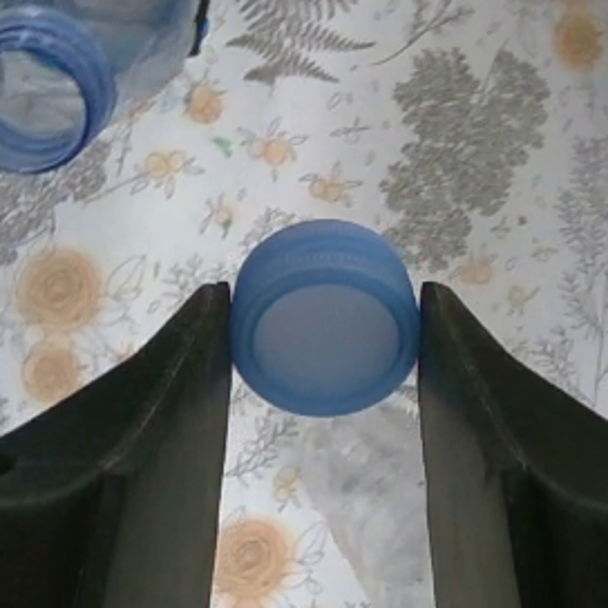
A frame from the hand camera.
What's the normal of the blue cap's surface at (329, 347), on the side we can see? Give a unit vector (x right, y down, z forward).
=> x=0.01, y=0.50, z=-0.86
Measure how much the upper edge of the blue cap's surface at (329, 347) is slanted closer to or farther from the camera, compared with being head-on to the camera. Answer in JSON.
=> {"direction": "closer", "degrees": 33}
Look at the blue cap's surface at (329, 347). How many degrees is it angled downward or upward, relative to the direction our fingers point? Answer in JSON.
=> {"direction": "up", "degrees": 27}
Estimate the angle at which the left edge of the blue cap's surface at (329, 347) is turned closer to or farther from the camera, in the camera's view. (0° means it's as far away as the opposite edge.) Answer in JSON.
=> {"direction": "closer", "degrees": 3}
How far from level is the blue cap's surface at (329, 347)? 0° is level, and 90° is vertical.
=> 24 deg
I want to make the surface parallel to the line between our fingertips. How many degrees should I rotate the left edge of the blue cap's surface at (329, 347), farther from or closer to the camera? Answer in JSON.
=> {"turn": "farther", "degrees": 3}
